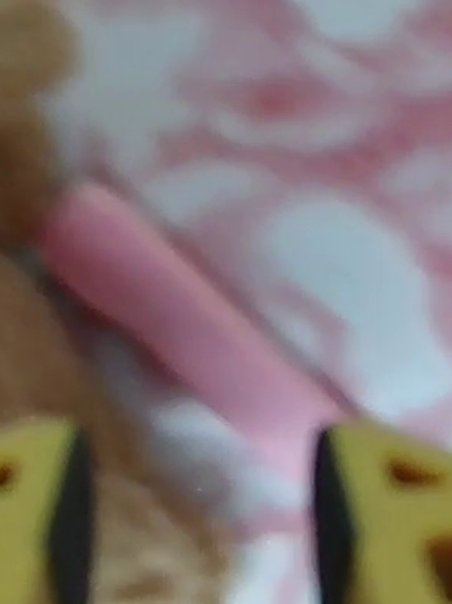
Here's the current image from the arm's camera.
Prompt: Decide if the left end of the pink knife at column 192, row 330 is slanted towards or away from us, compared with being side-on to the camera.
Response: away

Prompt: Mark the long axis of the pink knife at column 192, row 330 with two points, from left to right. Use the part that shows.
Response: column 55, row 199 and column 333, row 454

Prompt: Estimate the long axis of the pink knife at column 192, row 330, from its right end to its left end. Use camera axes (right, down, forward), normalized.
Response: (-0.71, -0.65, 0.28)

